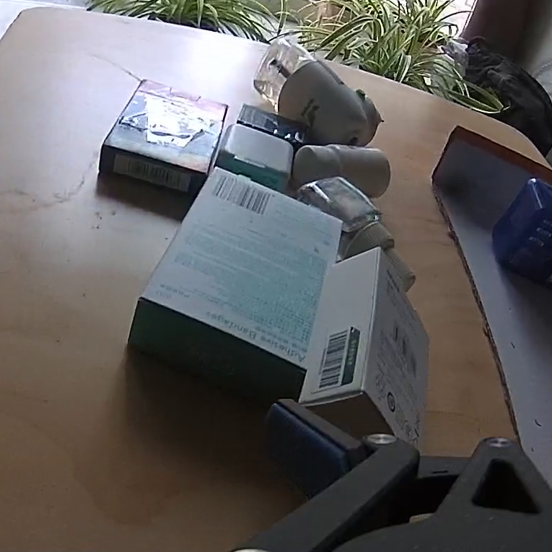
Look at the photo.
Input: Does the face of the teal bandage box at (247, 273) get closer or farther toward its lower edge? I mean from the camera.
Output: Closer
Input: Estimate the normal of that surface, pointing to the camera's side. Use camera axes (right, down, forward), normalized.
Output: x=0.34, y=-0.68, z=-0.65
